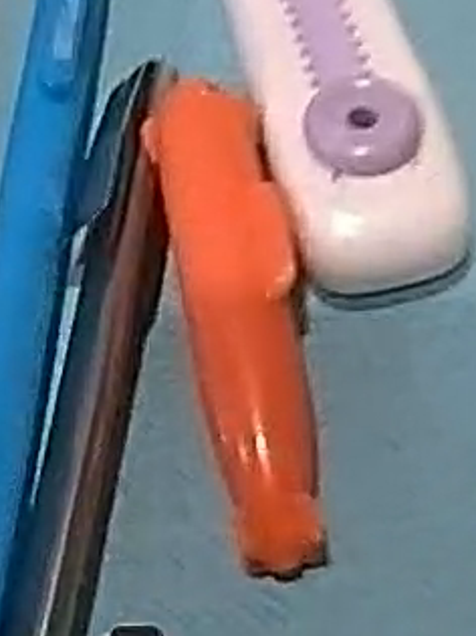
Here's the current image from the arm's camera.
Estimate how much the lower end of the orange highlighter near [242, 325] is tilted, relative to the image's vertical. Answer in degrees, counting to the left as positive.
-11
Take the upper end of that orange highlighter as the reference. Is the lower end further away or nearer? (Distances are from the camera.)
nearer
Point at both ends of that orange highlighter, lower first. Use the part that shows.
[287, 576] and [190, 74]
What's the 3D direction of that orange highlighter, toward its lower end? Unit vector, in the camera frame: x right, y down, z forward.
x=0.17, y=0.87, z=-0.47
